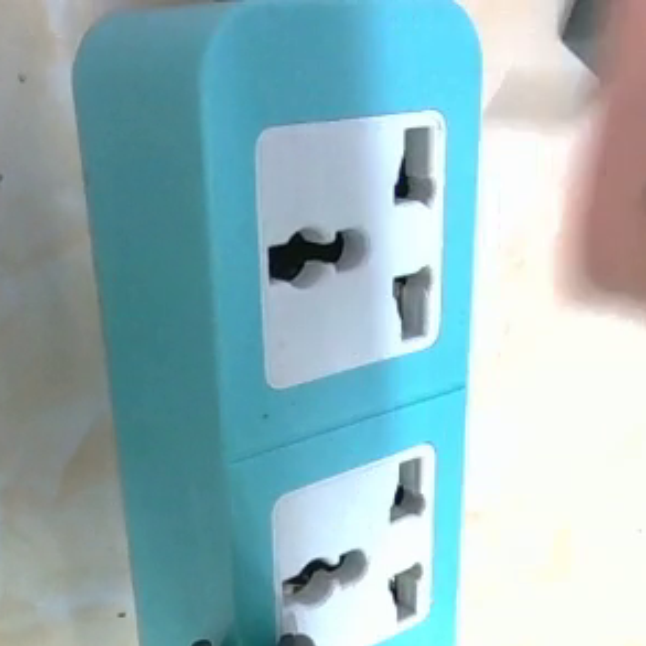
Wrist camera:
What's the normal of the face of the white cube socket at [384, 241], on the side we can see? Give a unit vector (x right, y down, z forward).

[0.63, 0.14, -0.76]

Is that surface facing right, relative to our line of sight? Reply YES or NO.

YES

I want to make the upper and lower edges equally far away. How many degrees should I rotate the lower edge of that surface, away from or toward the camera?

turn it toward the camera by 7°

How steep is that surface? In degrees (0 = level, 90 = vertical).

2°

